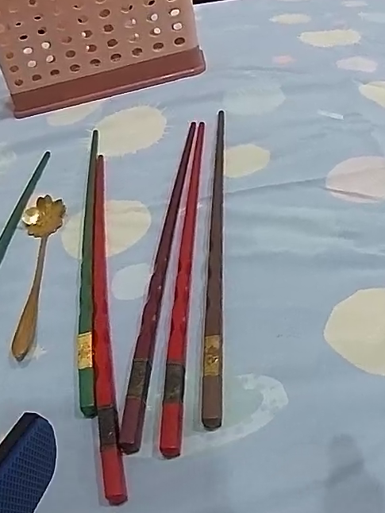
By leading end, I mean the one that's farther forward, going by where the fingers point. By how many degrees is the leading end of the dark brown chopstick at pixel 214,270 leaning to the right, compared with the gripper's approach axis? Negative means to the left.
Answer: -3
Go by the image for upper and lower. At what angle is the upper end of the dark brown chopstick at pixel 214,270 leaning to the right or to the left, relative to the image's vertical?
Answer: 2 degrees right
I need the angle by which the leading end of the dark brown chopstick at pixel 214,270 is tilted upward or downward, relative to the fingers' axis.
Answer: 31 degrees up
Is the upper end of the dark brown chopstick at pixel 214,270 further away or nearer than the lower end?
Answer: Further away
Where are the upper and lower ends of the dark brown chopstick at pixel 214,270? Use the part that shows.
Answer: 221,110 and 211,430
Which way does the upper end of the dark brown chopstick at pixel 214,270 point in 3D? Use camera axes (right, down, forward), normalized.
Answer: (0.05, -0.68, 0.73)
